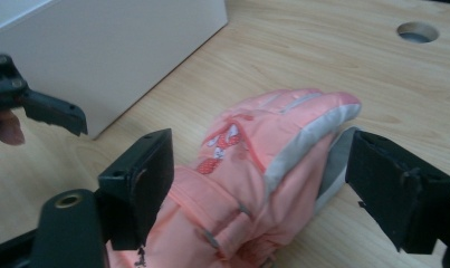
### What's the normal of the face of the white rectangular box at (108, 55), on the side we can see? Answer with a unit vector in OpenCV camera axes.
[0.76, 0.43, -0.48]

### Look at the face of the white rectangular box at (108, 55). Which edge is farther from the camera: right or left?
right

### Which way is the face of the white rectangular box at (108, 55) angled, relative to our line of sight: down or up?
down

